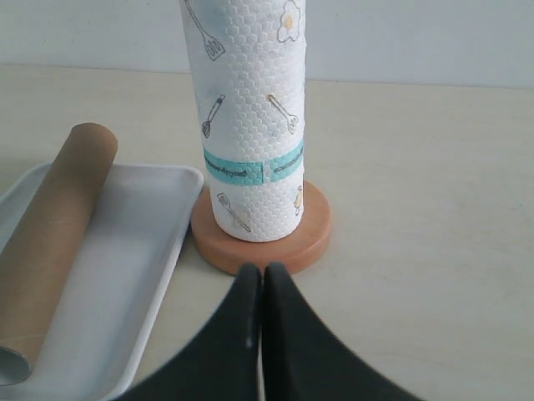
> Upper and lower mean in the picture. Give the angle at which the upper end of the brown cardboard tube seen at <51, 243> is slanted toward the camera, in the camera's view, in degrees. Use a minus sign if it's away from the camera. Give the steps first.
Ends: upper <92, 122>; lower <4, 384>
Axis, lower to upper (right, down, forward): [-0.11, -0.71, 0.69]
Result: -40
